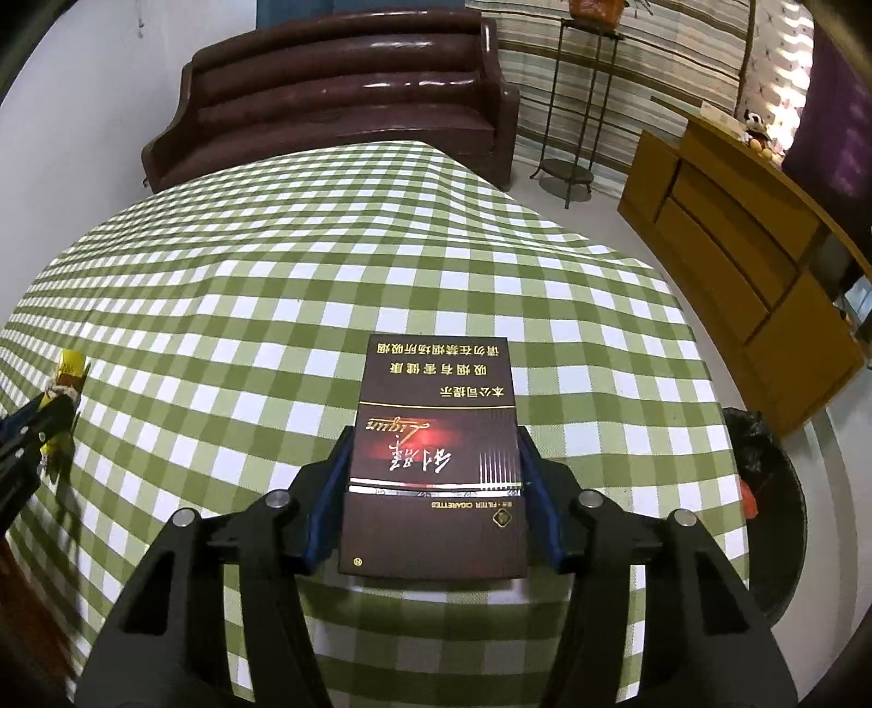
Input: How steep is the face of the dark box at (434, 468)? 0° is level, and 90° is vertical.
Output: 2°.
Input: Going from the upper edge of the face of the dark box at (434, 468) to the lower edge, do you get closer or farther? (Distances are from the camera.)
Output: Closer.
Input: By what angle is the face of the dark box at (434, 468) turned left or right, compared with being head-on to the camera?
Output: 1° right.
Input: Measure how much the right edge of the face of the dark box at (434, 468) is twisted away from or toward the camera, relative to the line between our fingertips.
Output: 1° away from the camera.
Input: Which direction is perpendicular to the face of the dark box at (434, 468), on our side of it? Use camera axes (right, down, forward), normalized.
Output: x=0.02, y=-0.62, z=-0.79
